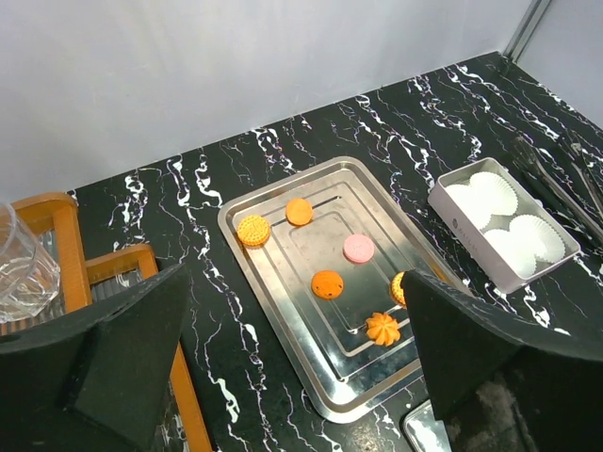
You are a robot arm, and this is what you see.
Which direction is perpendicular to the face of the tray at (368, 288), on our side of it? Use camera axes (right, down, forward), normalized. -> [0.03, -0.54, -0.84]
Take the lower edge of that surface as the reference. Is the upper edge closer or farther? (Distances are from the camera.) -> Farther.
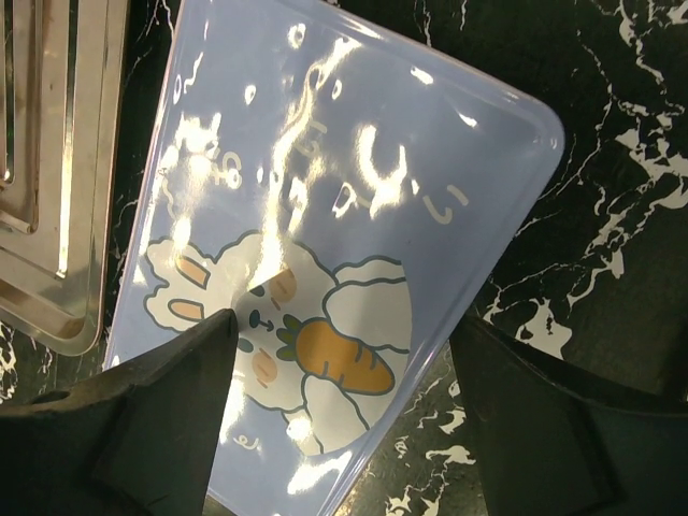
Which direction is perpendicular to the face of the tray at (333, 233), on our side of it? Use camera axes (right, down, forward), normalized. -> [-0.32, 0.27, -0.91]
